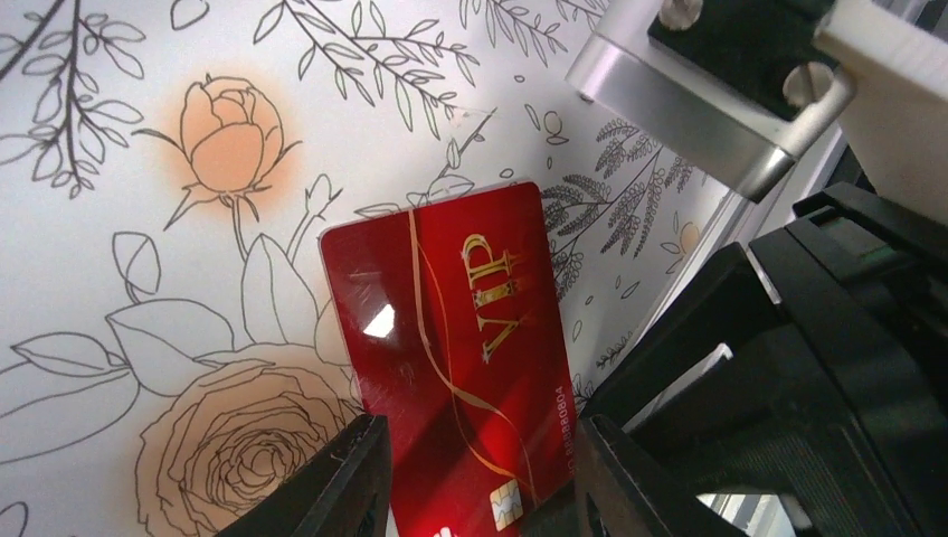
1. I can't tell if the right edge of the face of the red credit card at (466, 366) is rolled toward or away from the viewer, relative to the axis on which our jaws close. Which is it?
Away from the viewer.
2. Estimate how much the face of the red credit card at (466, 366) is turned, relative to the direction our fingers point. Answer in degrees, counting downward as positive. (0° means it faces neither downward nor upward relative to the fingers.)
-20
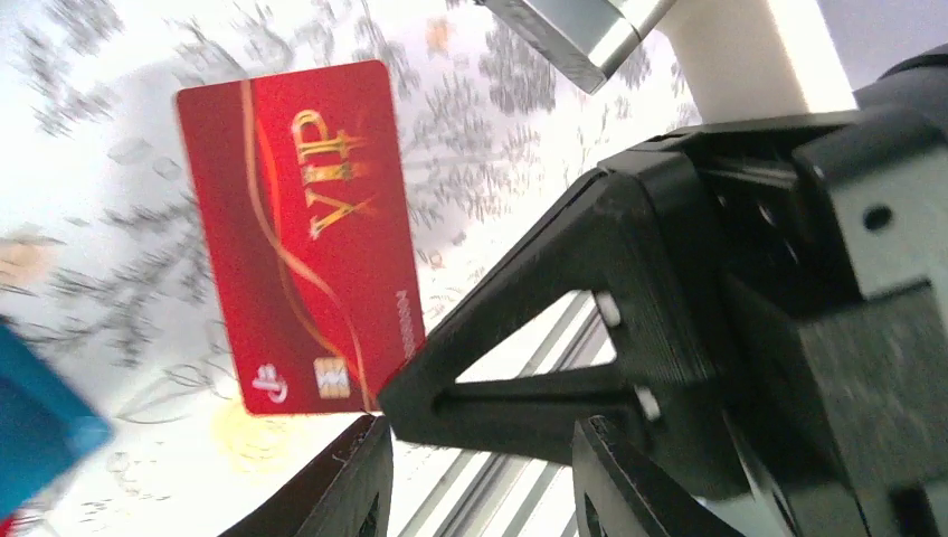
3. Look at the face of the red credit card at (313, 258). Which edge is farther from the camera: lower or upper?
The lower edge.
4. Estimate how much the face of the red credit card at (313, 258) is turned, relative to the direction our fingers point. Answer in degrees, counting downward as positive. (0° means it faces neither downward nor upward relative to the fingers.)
-13
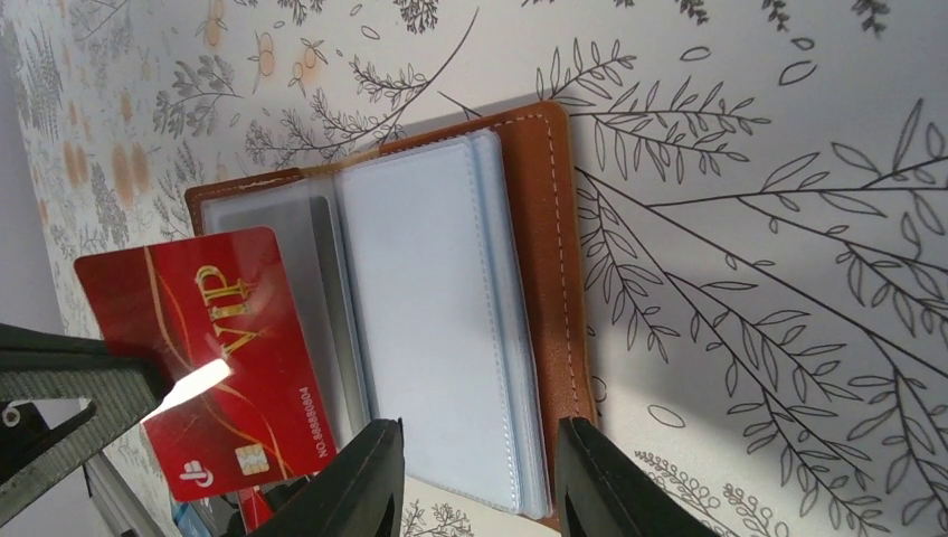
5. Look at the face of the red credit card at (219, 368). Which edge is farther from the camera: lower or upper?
The lower edge.
